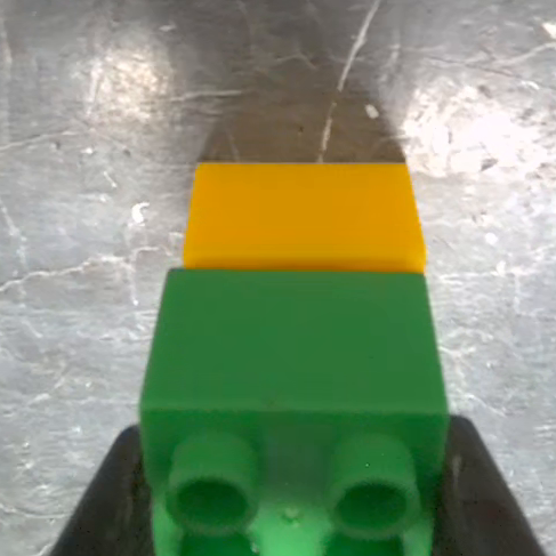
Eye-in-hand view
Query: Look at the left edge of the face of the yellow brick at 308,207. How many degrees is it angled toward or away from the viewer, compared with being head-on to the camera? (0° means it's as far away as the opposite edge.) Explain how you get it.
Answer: Normal (right, down, forward): x=0.01, y=-0.79, z=-0.62
Result: 3 deg toward
